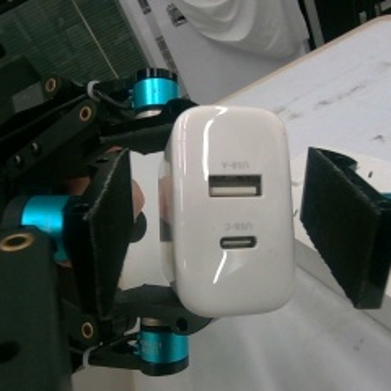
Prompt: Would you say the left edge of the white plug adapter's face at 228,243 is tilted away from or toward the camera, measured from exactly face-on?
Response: Toward.

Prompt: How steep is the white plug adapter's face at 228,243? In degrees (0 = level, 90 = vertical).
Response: 67°.

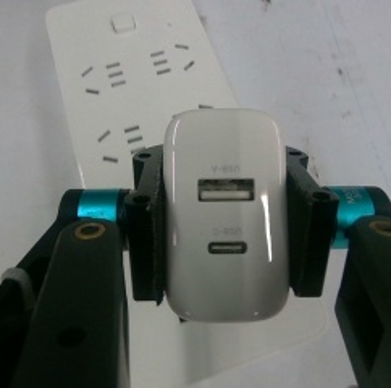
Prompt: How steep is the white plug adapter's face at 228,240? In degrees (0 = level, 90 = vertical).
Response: 18°.

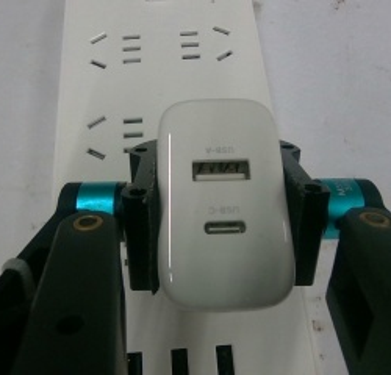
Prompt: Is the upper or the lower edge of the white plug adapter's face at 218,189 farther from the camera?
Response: Upper.

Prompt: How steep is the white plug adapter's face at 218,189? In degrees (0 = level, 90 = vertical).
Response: 3°.

